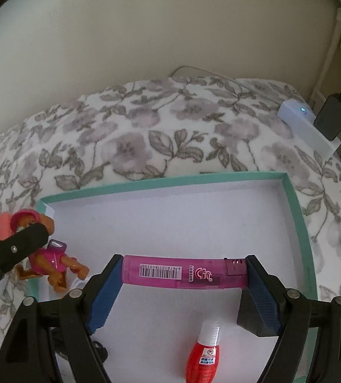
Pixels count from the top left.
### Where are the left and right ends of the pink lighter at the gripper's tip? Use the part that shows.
(121, 270) and (247, 274)

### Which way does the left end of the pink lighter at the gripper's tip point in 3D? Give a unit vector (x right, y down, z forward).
[-1.00, -0.03, 0.08]

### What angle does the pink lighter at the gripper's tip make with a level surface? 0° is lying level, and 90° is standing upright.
3 degrees

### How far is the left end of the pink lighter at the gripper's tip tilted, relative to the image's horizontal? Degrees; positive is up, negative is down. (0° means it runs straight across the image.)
2

